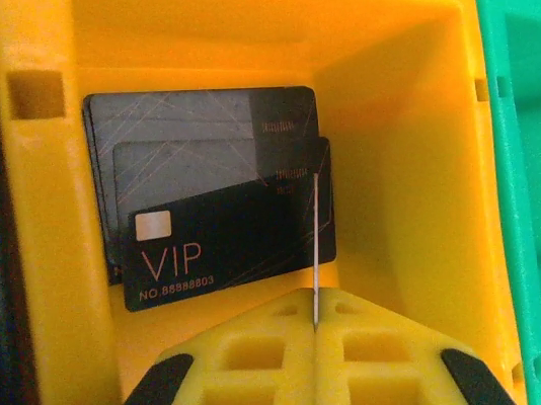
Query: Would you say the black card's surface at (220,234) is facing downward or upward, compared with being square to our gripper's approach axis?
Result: Up
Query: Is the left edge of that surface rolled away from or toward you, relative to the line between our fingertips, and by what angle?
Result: 35° toward
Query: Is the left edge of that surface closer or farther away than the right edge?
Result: Closer
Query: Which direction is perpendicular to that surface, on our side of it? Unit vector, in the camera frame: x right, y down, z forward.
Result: (0.48, 0.06, -0.88)
